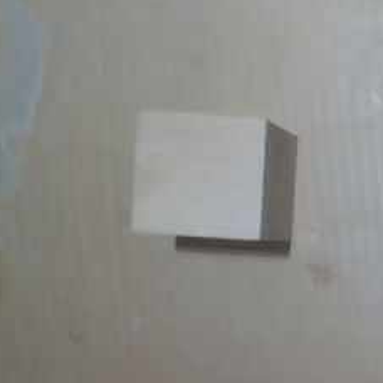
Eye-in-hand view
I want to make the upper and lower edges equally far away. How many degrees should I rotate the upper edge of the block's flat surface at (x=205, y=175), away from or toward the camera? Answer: turn it 4 deg toward the camera
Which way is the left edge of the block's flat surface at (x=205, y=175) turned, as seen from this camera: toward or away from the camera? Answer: away from the camera
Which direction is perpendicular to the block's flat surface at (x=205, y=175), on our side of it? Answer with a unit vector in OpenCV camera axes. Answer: (-0.34, -0.05, -0.94)
